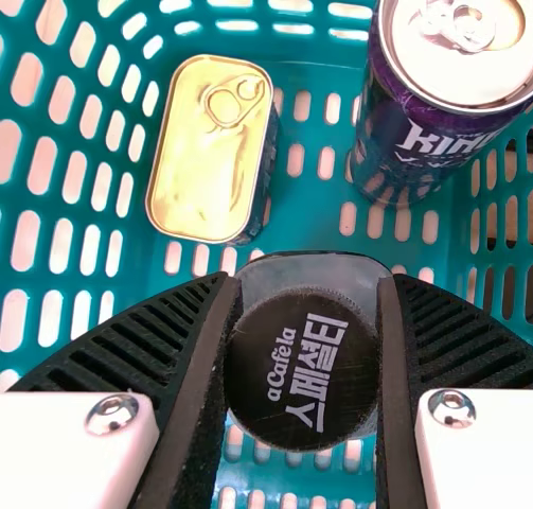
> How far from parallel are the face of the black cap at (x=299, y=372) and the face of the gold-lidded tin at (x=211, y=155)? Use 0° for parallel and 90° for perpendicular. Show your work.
Normal (right, down, forward): [-0.18, -0.05, -0.98]
Other normal: [-0.20, -0.06, -0.98]
Result: 1 degree
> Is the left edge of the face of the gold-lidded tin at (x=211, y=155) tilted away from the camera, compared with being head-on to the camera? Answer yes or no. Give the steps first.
Normal (right, down, forward): [-0.20, -0.06, -0.98]
Result: Yes
